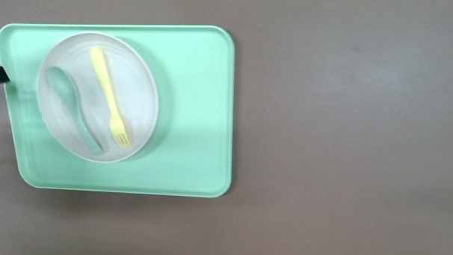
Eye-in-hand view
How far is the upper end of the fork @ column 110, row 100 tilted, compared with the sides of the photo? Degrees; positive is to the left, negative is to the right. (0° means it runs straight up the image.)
16
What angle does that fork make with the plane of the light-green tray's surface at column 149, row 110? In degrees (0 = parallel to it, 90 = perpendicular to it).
1 deg
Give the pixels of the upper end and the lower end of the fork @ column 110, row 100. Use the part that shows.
column 94, row 46 and column 124, row 148
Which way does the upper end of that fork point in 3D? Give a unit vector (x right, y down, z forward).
[-0.21, -0.98, -0.03]
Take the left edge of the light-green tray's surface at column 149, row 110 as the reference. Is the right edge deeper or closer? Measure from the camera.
closer
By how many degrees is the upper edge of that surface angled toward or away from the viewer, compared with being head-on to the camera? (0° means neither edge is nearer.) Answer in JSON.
{"direction": "toward", "degrees": 2}
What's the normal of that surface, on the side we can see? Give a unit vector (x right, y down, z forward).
[-0.13, 0.08, -0.99]
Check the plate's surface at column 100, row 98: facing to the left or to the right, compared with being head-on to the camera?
left
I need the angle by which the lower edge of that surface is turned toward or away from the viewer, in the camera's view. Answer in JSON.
{"direction": "none", "degrees": 0}
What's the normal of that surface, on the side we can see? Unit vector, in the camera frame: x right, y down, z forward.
[-0.10, 0.08, -0.99]
